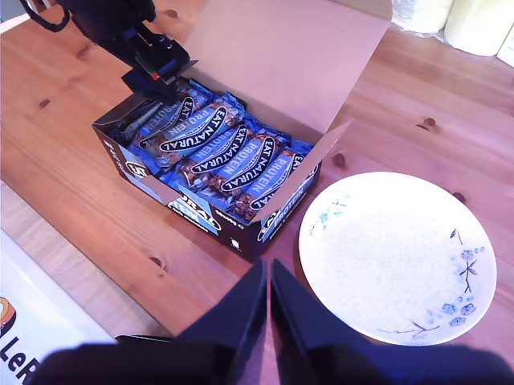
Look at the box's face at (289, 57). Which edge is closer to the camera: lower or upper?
lower

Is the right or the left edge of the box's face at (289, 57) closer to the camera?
right

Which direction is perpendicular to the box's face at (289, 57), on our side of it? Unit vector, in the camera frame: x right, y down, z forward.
(-0.36, -0.13, -0.92)

